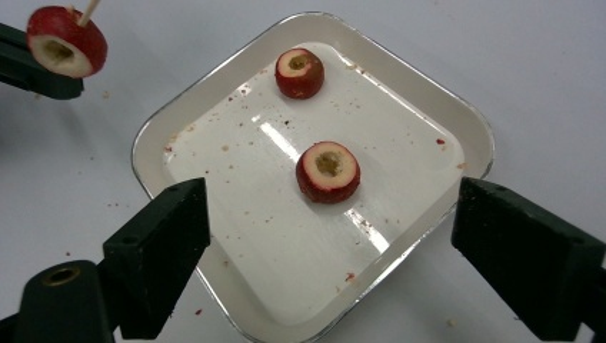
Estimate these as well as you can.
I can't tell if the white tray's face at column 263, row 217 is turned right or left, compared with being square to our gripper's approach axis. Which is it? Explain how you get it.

Normal (right, down, forward): (-0.16, -0.40, -0.90)
Fingers: (-0.01, -0.31, 0.95)
Result: Left.

